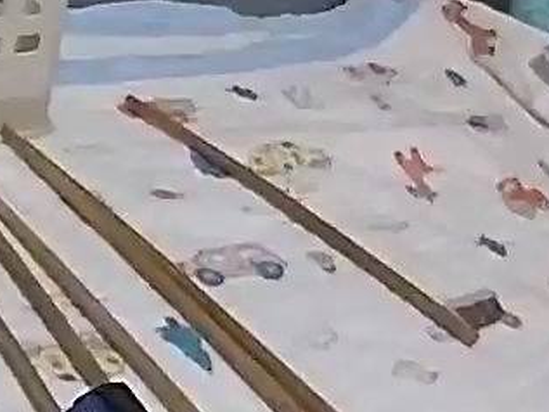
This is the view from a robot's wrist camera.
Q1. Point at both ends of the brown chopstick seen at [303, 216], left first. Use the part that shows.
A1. [125, 96] and [474, 341]

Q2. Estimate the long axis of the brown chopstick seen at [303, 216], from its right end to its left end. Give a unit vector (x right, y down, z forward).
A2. (-0.76, -0.50, 0.41)

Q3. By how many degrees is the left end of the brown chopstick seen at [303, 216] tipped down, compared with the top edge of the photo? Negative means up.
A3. -35

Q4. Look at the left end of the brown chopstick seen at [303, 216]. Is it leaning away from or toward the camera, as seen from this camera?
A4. Away from the camera.

